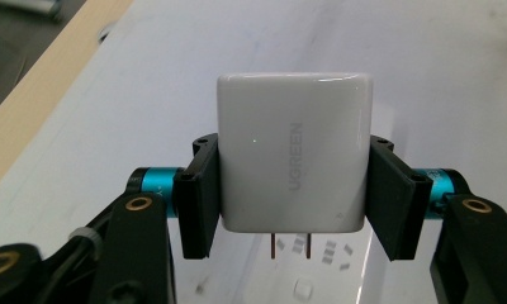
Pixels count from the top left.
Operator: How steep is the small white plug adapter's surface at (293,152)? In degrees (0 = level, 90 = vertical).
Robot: 32 degrees
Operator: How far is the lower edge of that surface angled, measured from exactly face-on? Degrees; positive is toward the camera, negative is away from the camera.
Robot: -9
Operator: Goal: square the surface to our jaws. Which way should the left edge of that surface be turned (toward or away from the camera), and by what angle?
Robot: turn it toward the camera by 2 degrees
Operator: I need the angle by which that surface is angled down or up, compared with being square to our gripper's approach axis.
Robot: up by 9 degrees
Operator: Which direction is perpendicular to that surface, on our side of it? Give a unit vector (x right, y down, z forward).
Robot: x=-0.08, y=0.15, z=-0.99
